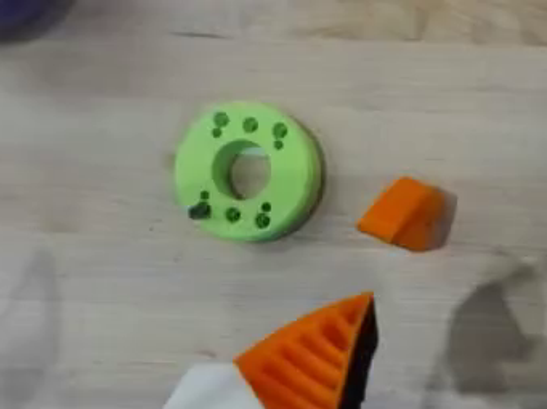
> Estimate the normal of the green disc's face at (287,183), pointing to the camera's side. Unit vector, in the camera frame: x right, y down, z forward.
(-0.40, -0.13, -0.91)
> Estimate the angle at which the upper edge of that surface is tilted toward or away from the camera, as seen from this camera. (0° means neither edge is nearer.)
10 deg away
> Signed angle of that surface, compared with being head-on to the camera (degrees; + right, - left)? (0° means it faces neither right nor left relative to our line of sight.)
-22
